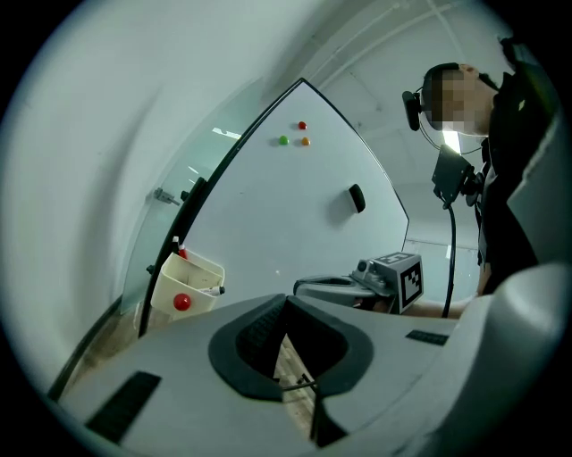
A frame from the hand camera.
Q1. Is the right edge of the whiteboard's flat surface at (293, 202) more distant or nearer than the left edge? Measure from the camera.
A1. more distant

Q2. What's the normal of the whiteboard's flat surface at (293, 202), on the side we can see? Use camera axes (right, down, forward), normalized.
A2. x=0.44, y=0.07, z=-0.90

